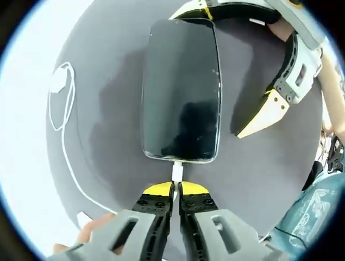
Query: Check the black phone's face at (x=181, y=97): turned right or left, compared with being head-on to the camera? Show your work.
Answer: Normal (right, down, forward): (-0.23, 0.09, -0.97)
Result: left
